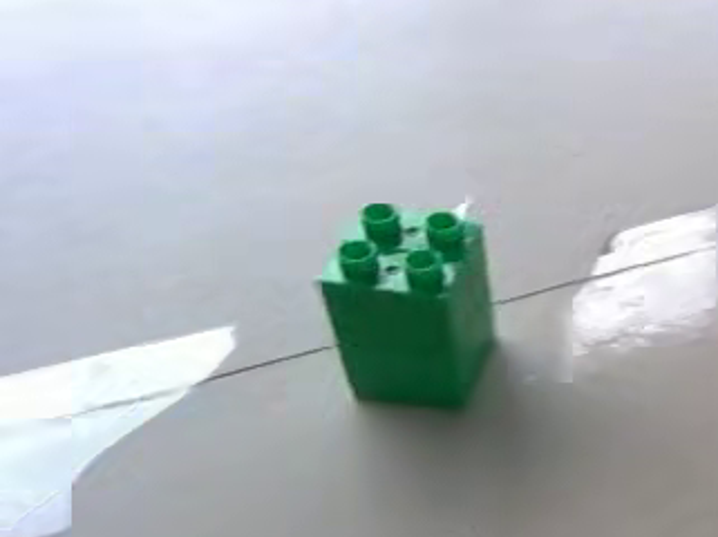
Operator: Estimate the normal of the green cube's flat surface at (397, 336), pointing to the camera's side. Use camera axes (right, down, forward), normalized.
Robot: x=-0.42, y=0.52, z=-0.75
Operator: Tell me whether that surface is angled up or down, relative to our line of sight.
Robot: Down
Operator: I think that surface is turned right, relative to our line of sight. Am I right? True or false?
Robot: False
